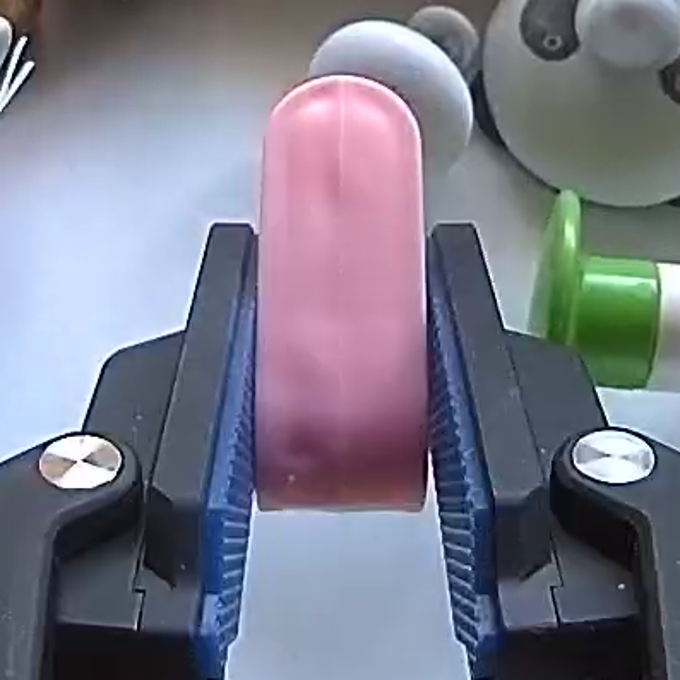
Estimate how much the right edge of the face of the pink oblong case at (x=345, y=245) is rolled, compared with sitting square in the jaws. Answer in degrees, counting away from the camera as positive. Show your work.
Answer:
Normal (right, down, forward): (-0.07, -0.23, -0.97)
Line between the fingertips: (1.00, 0.00, 0.01)
Result: -5
